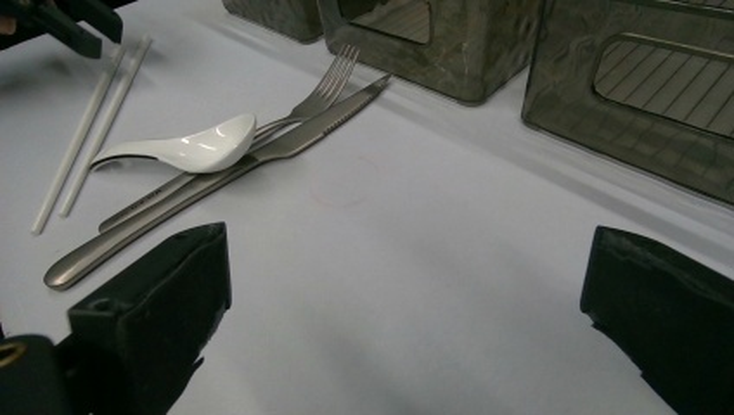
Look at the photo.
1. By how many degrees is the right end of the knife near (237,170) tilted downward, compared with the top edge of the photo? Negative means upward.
-29
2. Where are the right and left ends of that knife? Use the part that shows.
(393,85) and (40,277)
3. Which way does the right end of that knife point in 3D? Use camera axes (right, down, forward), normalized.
(0.80, -0.52, 0.31)
